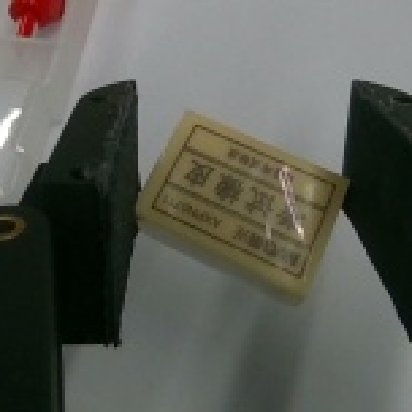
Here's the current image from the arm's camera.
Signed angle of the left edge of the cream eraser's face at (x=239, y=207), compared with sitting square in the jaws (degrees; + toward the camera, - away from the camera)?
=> -3
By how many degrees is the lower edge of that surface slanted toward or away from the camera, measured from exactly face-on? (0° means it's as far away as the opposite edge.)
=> Toward by 13 deg
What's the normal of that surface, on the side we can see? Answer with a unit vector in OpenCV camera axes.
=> [-0.03, -0.23, -0.97]
